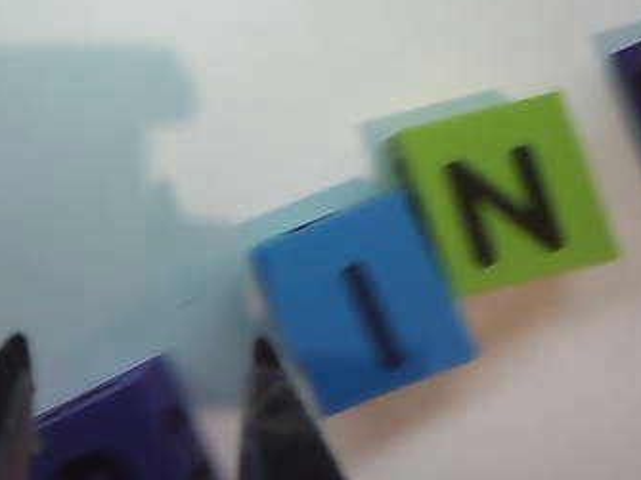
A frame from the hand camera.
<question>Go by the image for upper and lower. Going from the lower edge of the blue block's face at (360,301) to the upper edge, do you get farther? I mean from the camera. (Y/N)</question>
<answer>N</answer>
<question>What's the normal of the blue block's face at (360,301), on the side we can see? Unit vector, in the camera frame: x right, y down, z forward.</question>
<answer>[0.01, 0.10, -0.99]</answer>
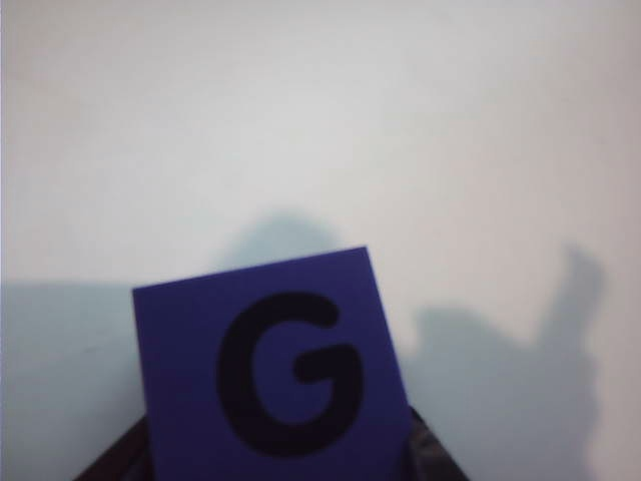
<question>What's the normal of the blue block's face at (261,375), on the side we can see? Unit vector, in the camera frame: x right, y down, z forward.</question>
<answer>[0.15, -0.28, -0.95]</answer>
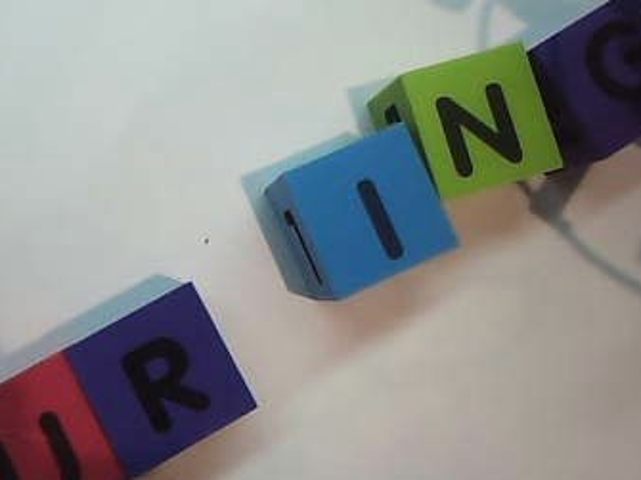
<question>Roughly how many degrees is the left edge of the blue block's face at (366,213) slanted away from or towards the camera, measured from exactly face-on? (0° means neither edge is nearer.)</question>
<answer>16° towards.</answer>
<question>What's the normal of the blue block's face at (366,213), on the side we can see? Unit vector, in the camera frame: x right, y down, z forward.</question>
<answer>[0.22, -0.05, -0.98]</answer>
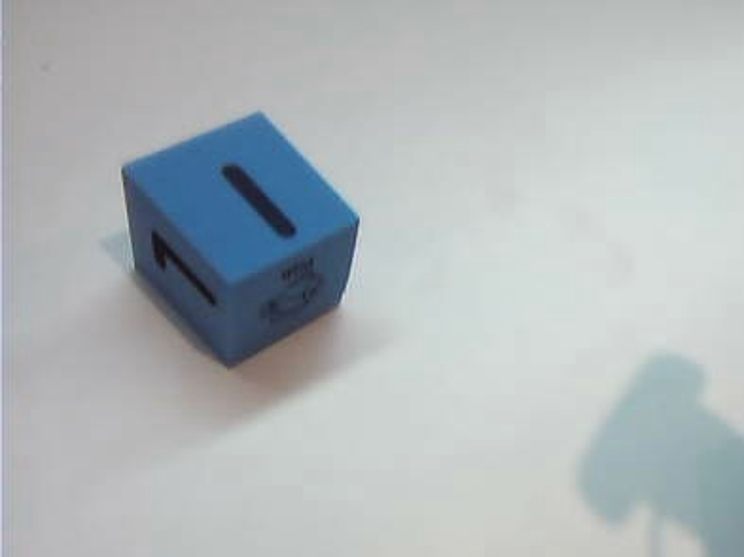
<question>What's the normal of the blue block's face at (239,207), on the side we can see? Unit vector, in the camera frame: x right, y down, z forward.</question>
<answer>[0.15, -0.57, -0.81]</answer>
